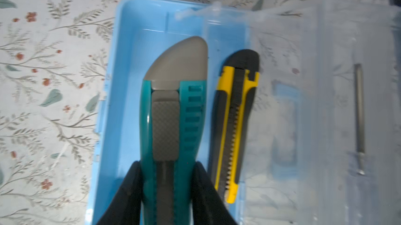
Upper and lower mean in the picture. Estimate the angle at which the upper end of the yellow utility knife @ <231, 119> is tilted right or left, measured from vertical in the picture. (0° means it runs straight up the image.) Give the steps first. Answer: Ends: upper <242, 49>; lower <219, 199>
Result: Right by 9 degrees.
